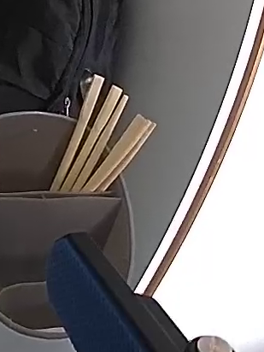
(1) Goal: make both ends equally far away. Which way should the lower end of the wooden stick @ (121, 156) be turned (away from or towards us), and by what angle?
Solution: Turn it towards us by 6 degrees
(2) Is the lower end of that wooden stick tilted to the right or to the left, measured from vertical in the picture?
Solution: Left
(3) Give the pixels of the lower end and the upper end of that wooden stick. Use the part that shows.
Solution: (91, 193) and (149, 118)
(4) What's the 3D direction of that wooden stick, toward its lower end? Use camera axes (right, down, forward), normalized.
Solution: (-0.64, 0.76, 0.11)
